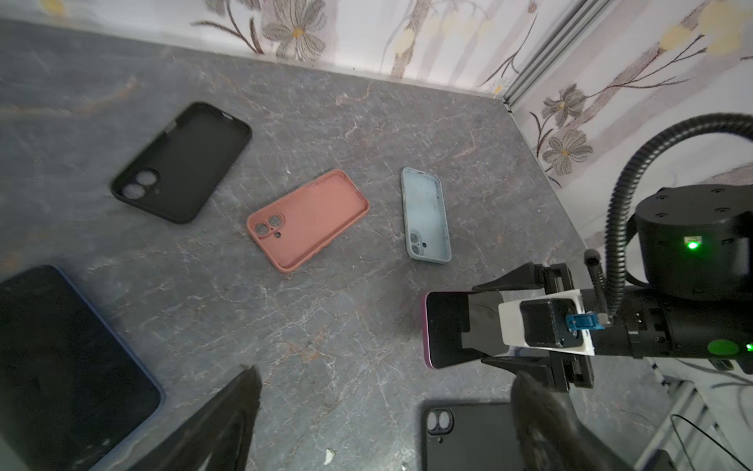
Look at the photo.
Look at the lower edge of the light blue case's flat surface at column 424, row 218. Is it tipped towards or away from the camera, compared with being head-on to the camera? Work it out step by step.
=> Normal (right, down, forward): [0.39, -0.41, -0.83]
Result: towards
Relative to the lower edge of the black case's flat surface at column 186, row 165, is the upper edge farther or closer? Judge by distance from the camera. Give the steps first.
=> Normal (right, down, forward): [0.37, -0.41, -0.83]
Result: farther
